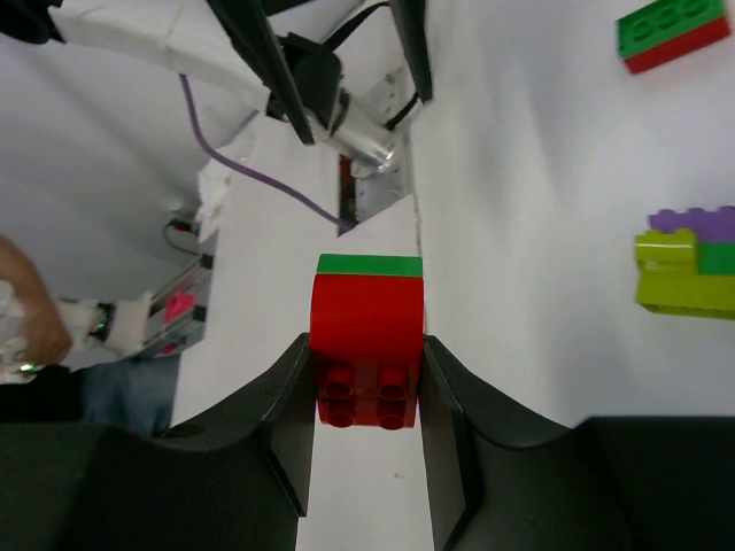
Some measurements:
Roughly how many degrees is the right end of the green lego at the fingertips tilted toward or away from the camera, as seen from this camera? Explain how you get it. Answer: Ends: right <422, 266>; left <317, 263>
Axis, left to right (right, down, forward): (1.00, 0.03, -0.06)
Result: Toward by 3 deg.
